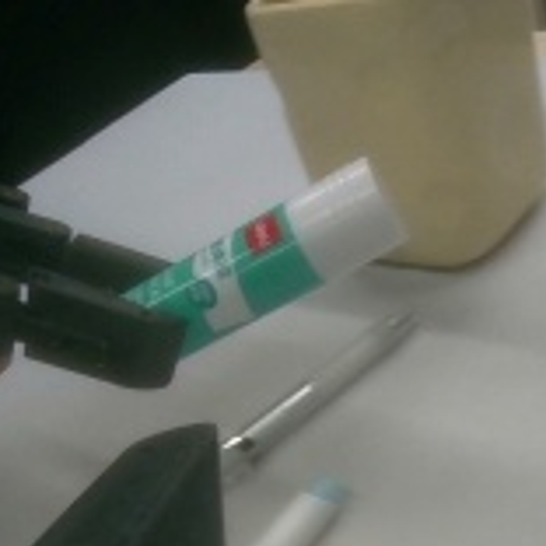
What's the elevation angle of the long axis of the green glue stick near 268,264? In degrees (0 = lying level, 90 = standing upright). 10 degrees.
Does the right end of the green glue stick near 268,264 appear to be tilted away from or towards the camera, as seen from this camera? Towards.
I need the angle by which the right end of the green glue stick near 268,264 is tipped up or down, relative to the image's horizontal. Up by 28 degrees.
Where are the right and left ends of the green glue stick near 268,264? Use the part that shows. 390,200 and 143,329
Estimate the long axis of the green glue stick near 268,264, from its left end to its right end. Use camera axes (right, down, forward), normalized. (0.86, -0.45, -0.25)
